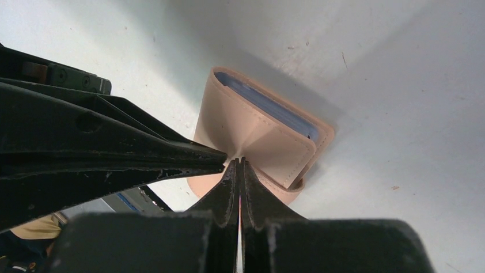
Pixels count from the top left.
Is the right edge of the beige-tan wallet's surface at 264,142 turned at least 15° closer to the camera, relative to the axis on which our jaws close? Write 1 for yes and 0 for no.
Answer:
1
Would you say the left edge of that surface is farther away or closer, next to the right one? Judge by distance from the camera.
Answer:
Farther away
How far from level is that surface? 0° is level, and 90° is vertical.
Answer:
7°
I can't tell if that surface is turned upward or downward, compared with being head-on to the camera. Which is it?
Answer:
Down
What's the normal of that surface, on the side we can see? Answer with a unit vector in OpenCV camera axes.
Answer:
x=-0.50, y=0.40, z=-0.77
